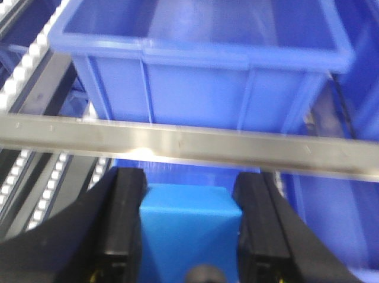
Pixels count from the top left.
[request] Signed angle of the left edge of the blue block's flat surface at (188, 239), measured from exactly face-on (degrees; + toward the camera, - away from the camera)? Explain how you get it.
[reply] Normal (right, down, forward): x=0.10, y=0.40, z=-0.91
Result: 7
